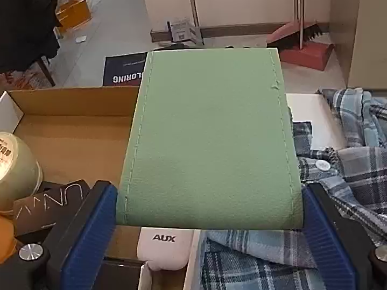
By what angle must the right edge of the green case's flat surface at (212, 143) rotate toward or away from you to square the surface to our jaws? Turn it 4 degrees away from me.
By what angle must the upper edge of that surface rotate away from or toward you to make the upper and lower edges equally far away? Turn it 33 degrees toward me.
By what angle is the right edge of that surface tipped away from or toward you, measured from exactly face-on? 3 degrees toward me.
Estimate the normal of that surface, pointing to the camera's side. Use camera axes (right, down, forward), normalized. x=-0.09, y=-0.54, z=-0.84
